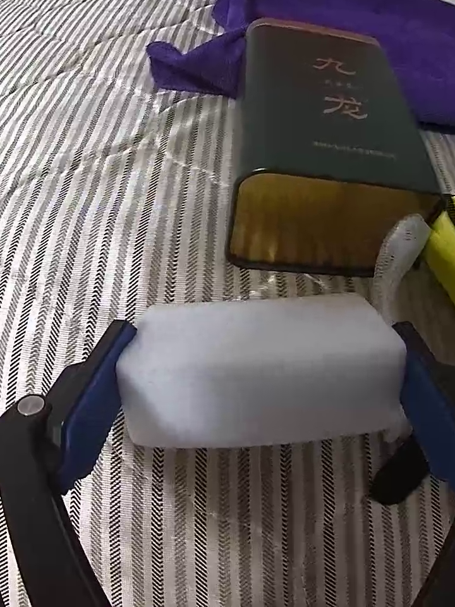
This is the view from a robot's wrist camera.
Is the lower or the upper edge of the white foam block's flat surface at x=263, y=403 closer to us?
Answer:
The upper edge.
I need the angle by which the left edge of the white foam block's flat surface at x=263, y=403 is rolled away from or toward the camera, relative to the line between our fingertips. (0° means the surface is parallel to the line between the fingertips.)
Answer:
Toward the camera by 2°.
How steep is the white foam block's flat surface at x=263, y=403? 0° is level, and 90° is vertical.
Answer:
46°.
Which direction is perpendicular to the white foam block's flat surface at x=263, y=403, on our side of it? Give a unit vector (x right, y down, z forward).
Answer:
x=-0.03, y=0.39, z=-0.92
